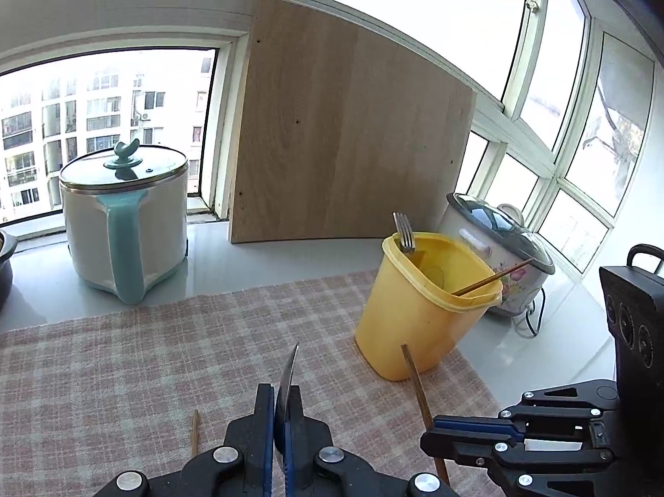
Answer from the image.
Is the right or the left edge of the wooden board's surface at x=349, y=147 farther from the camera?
the right edge
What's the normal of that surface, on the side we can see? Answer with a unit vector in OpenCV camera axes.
[0.54, 0.42, -0.73]
